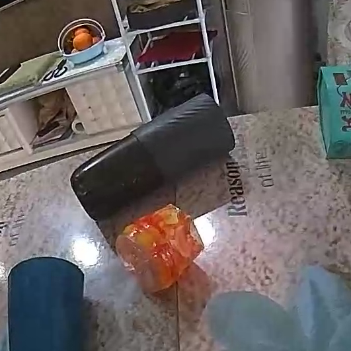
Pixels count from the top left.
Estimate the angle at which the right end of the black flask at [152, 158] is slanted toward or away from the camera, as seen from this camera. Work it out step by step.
Ends: right [226, 116]; left [81, 205]
Axis, left to right (right, down, forward): [0.84, -0.52, 0.12]
Result: away from the camera by 5 degrees
